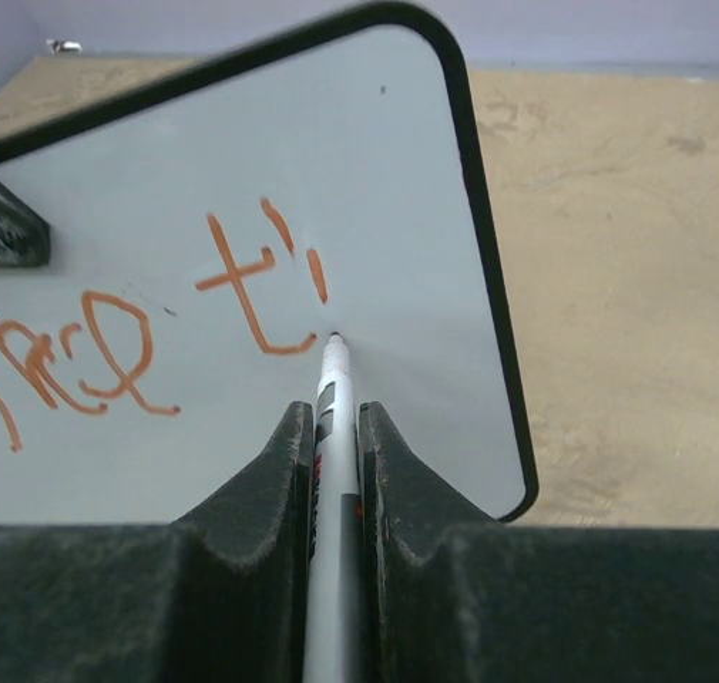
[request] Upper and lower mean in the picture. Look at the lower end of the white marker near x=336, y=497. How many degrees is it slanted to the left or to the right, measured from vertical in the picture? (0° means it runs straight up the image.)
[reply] 0 degrees
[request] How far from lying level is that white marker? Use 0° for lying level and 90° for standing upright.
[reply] 32 degrees
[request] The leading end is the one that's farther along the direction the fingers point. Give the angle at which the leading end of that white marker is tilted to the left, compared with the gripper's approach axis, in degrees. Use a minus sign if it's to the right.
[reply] 0
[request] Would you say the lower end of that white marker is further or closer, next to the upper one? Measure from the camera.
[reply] closer
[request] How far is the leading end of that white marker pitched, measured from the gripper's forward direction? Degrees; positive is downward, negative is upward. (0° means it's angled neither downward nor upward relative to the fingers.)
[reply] 25
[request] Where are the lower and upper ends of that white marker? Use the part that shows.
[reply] x=334, y=682 and x=337, y=333
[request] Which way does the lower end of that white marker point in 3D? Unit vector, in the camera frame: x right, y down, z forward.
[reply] [0.03, 0.35, -0.94]
